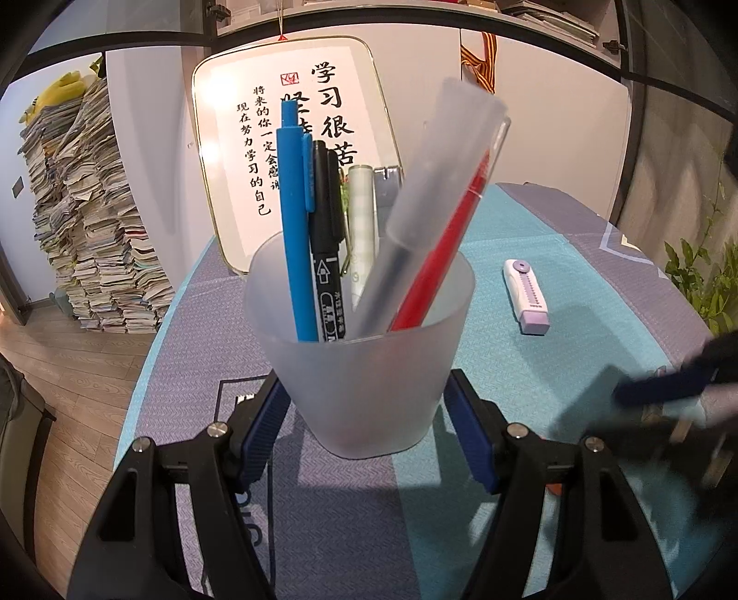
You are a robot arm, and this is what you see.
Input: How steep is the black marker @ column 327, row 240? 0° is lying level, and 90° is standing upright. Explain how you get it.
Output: Ends: upper column 326, row 140; lower column 331, row 341
Axis, lower to upper (right, down, forward): [-0.01, -0.96, -0.26]
Up: [-0.05, -0.74, -0.67]
Result: 63°
